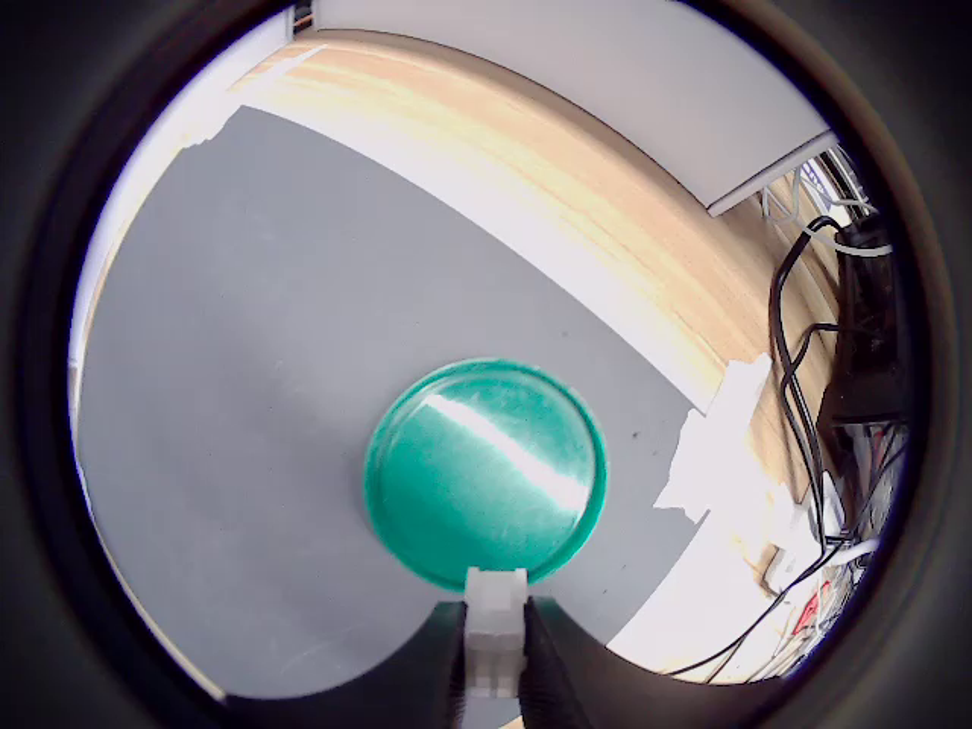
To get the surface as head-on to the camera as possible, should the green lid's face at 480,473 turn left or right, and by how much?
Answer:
turn it 6 degrees left
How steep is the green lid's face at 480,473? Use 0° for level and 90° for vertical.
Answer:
1 degree
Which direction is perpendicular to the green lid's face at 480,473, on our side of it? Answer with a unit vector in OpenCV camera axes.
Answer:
(0.12, -0.11, -0.99)
